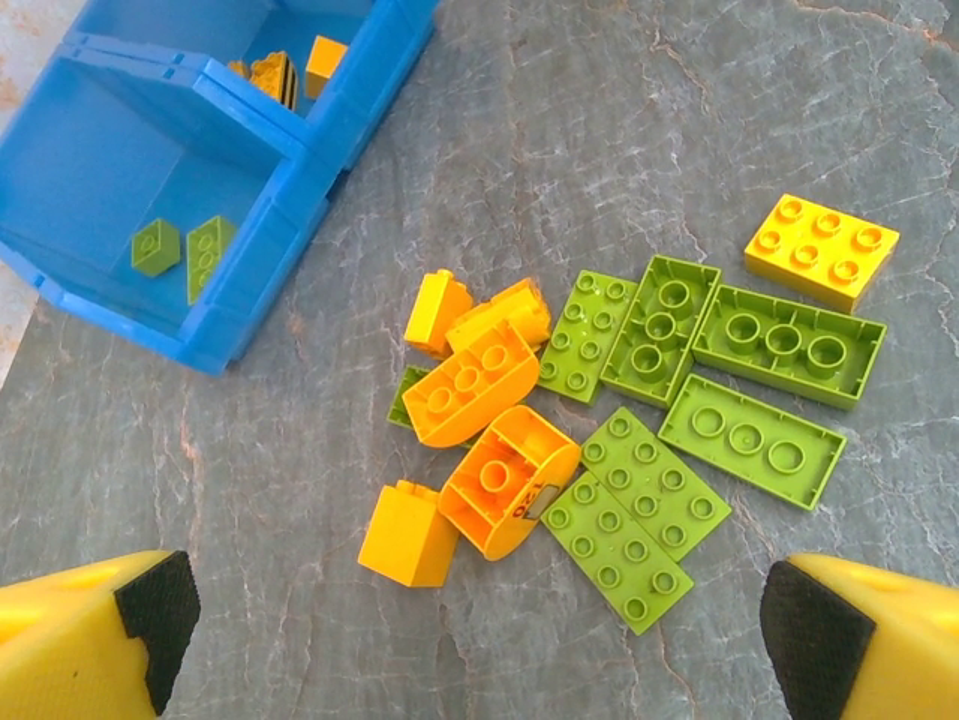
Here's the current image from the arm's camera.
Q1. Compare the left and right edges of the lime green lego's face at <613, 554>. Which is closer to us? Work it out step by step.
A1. Normal (right, down, forward): (-0.39, -0.31, -0.87)
Result: the right edge

